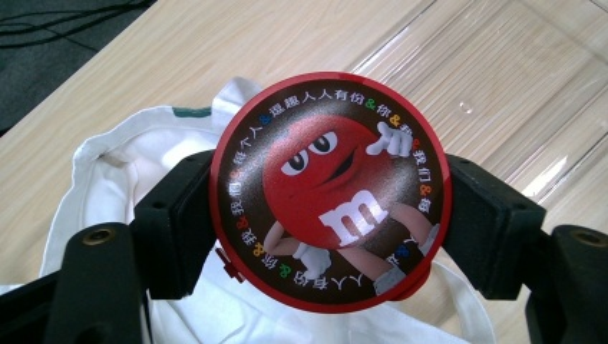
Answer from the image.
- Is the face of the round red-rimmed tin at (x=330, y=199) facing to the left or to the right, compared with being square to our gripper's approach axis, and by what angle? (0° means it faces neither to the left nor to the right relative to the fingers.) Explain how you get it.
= Normal (right, down, forward): [-0.03, -0.04, -1.00]
Fingers: [0.00, -0.30, 0.95]
Result: 2° to the left
